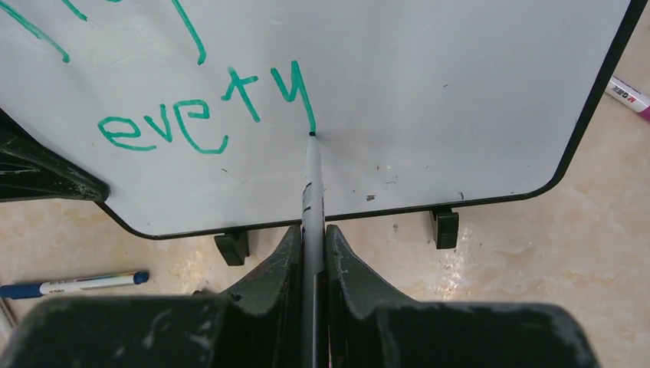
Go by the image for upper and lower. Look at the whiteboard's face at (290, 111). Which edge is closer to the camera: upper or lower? The upper edge.
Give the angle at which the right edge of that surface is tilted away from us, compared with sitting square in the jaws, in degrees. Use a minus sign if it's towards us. -1
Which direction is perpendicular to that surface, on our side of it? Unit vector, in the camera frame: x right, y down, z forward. x=-0.01, y=0.74, z=-0.68
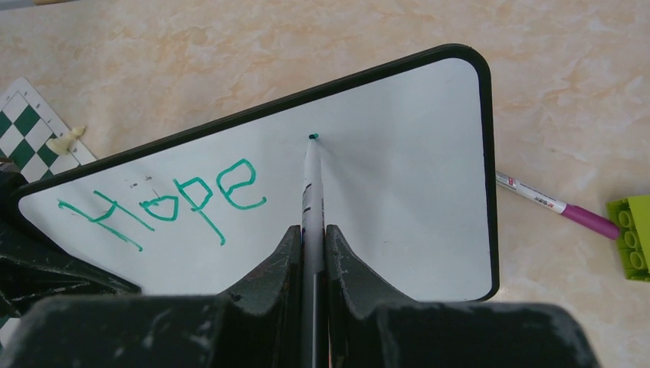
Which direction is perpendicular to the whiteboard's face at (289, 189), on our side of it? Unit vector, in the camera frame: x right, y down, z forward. x=-0.01, y=0.59, z=-0.80
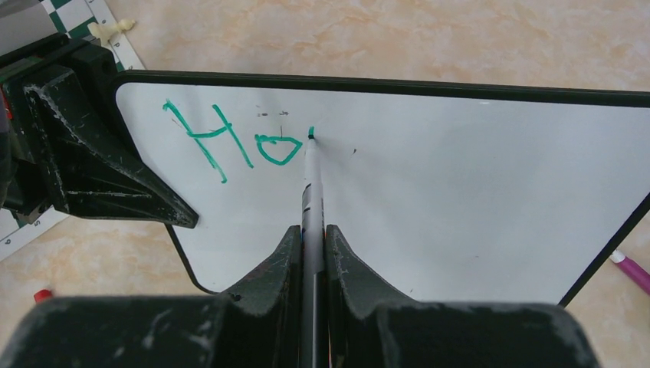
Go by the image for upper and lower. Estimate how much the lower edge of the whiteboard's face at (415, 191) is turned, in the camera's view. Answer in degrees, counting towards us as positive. -41
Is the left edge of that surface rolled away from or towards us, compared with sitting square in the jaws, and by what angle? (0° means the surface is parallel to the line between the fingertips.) 8° away from us.
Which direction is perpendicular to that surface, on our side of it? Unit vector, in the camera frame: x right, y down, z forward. x=-0.14, y=0.64, z=-0.75
